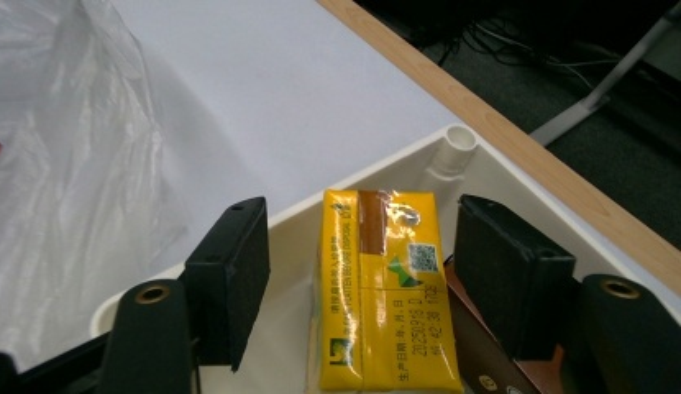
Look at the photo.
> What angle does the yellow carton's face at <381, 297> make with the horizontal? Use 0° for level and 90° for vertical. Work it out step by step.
Normal (right, down, forward): (0.10, -0.52, -0.85)
Up: (0.14, -0.54, -0.83)
Result: 2 deg.
